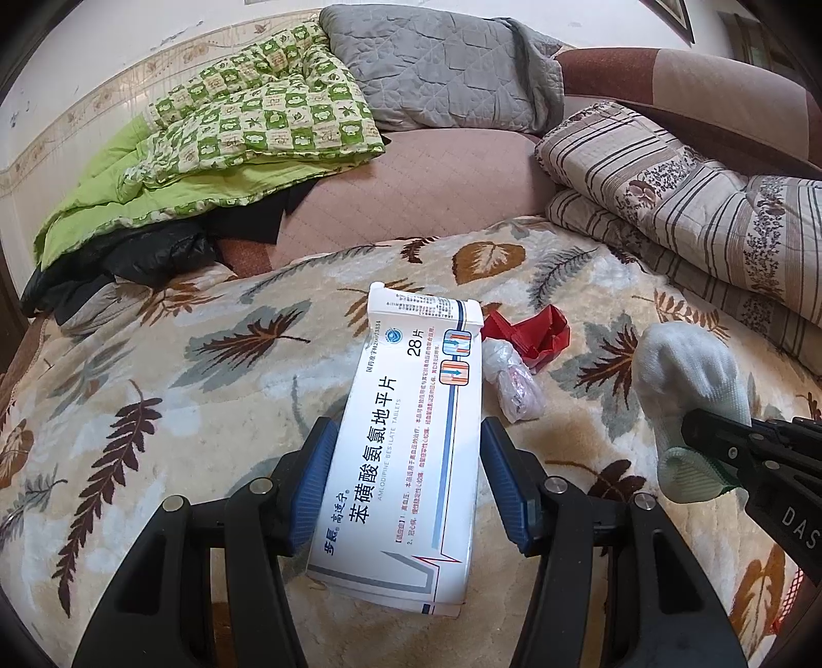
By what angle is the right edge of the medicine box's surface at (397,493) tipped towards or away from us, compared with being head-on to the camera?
Towards us by 2°
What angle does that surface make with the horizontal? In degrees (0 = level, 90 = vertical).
13°
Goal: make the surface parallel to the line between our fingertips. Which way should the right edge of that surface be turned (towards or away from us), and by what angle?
Turn it away from us by 1°
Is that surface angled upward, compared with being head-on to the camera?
Yes
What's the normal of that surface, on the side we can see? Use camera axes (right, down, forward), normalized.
[0.00, -0.65, -0.76]
